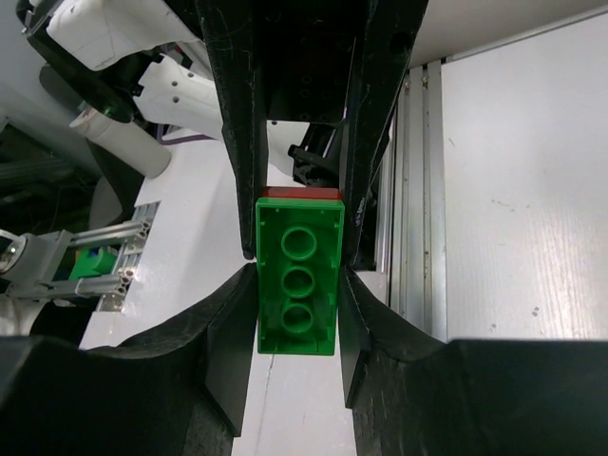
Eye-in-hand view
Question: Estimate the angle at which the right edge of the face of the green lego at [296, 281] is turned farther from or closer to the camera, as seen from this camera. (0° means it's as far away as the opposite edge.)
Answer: closer by 1 degree

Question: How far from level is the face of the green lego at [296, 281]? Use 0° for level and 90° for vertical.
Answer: 59 degrees

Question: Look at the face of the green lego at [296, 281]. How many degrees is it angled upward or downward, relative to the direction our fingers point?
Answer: up by 30 degrees

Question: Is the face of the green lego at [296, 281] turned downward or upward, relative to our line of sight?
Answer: down

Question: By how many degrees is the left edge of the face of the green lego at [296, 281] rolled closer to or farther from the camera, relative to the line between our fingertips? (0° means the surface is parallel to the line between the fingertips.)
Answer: closer by 2 degrees

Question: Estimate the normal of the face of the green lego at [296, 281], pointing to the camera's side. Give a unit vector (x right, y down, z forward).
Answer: [0.00, 0.35, -0.94]

